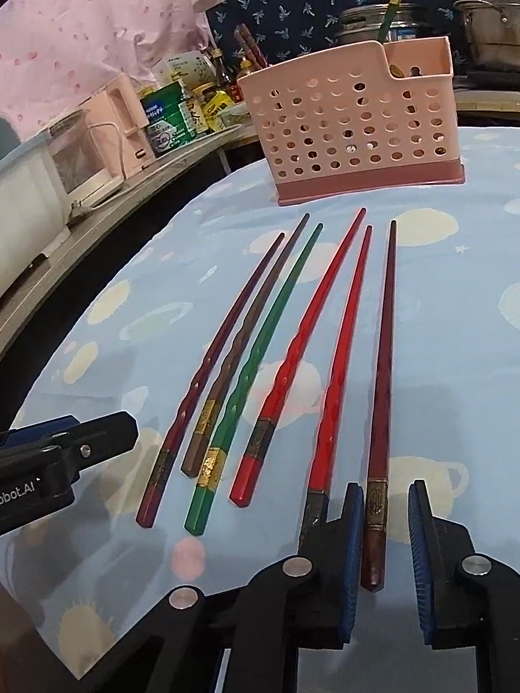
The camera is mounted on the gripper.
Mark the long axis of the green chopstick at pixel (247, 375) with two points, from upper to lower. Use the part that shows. (322, 224) and (191, 534)
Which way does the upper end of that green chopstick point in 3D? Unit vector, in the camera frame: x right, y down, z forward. x=0.32, y=-0.72, z=0.62
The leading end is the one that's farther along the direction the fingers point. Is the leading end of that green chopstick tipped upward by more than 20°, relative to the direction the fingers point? yep
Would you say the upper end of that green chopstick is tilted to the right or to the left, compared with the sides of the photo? to the right
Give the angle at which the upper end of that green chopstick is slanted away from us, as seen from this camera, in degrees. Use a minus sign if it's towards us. 42
